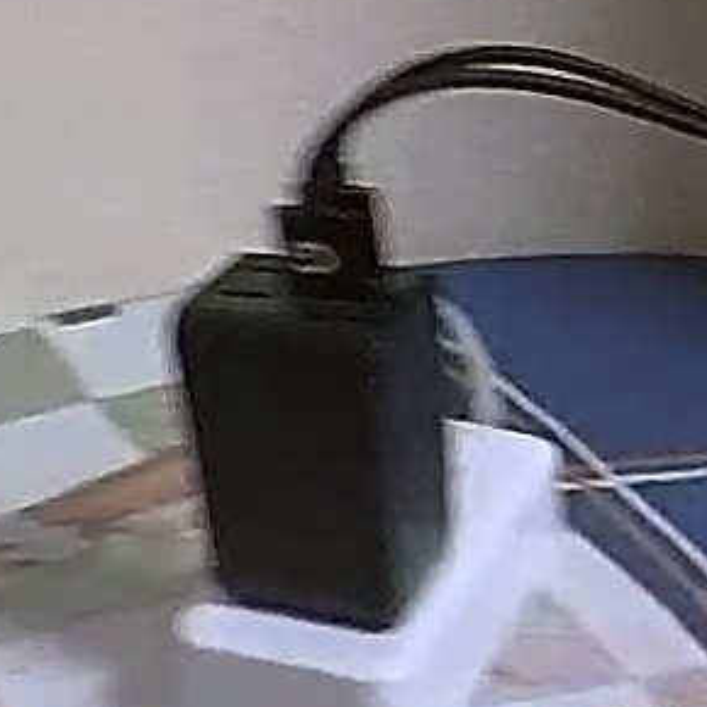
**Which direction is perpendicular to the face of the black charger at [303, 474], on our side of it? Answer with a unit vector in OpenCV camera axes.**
x=-0.27, y=0.41, z=-0.87

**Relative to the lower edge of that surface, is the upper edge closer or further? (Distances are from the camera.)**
Closer.

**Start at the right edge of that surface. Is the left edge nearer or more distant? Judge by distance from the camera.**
More distant.

